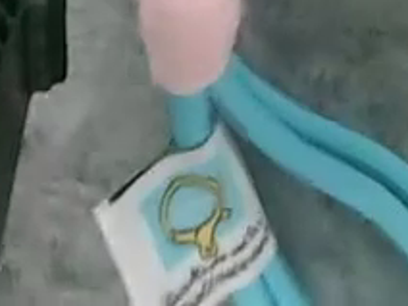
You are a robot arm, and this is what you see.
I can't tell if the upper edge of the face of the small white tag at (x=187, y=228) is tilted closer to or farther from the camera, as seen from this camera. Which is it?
Closer
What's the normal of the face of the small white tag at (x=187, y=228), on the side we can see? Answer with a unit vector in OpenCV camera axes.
[0.17, 0.31, -0.94]
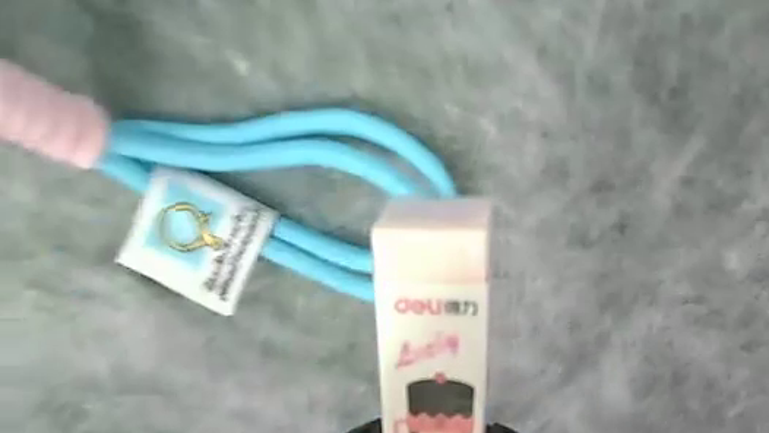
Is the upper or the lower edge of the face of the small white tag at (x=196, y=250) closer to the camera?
Upper
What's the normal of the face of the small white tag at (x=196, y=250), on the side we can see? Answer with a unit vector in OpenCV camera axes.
[-0.18, 0.20, -0.96]
